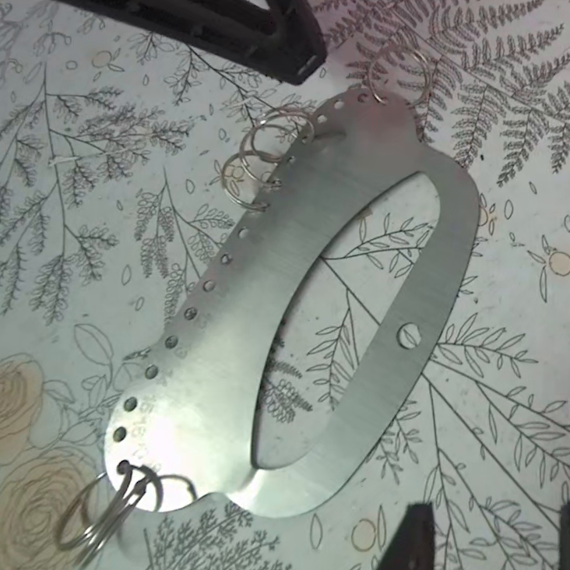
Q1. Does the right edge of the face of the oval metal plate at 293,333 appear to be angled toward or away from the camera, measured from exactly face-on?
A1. toward

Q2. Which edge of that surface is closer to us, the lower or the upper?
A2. lower

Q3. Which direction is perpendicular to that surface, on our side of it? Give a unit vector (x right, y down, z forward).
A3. (-0.40, -0.36, -0.84)

